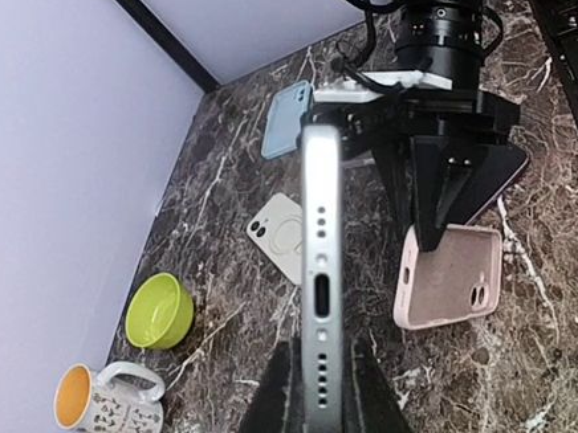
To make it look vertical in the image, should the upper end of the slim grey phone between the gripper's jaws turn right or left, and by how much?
0 deg.
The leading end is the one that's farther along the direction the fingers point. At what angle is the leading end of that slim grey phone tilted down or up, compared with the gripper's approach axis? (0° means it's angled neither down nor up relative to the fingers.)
49 deg up.
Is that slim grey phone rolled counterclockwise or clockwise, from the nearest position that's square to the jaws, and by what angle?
1 deg clockwise.
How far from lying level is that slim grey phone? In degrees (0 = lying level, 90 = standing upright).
25 deg.
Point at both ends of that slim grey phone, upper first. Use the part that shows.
(322, 125) and (321, 432)
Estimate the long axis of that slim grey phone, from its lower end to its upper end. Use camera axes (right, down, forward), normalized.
(0.01, -1.00, 0.09)
